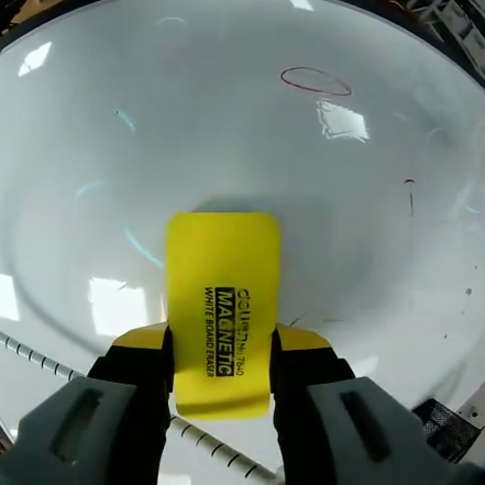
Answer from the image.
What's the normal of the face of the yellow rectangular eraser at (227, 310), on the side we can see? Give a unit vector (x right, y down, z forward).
[0.11, -0.01, -0.99]
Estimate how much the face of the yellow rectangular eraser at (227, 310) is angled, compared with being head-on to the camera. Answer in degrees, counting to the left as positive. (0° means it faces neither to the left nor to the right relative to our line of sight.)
-3
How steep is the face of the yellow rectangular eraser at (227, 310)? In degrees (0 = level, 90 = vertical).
1°
